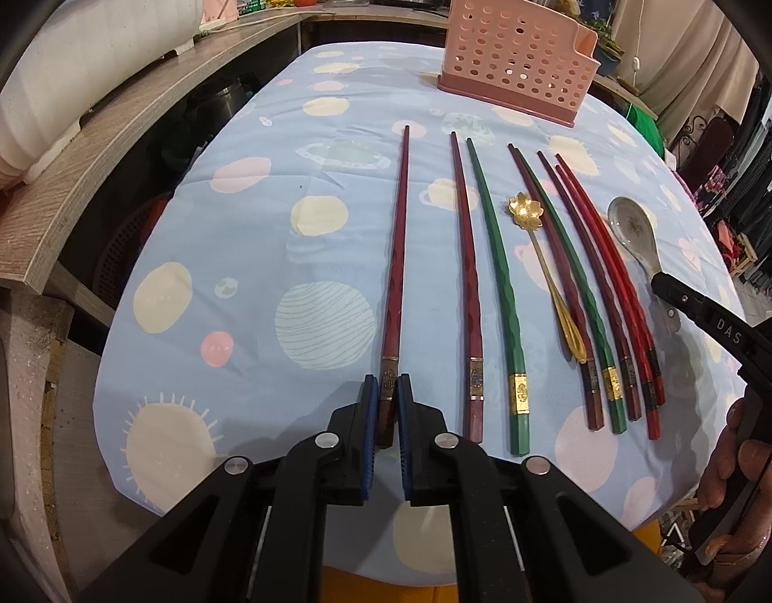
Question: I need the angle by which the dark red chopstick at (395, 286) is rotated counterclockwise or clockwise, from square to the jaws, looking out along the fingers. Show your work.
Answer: Ends: upper (407, 126); lower (382, 448)
Axis, lower to upper (right, down, forward): [0.08, -0.88, 0.46]
Fingers: [-0.01, -0.25, 0.97]
Result: 6° CW

